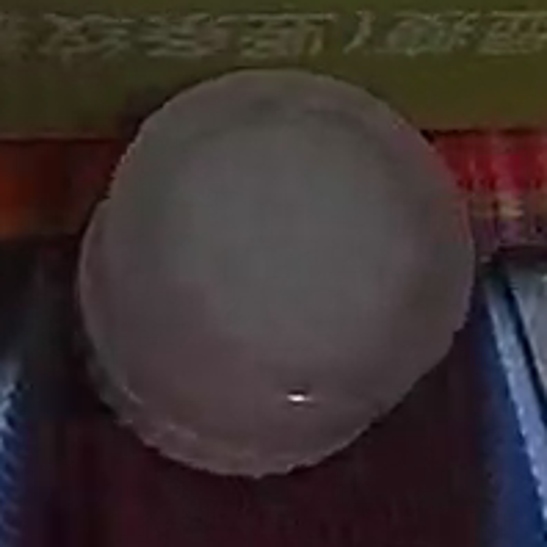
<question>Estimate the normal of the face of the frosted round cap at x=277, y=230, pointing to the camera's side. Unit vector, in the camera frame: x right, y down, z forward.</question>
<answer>(0.22, -0.37, -0.90)</answer>
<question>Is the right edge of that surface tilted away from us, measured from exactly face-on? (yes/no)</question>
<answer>Yes</answer>
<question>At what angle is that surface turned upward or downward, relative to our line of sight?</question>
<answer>24° up</answer>
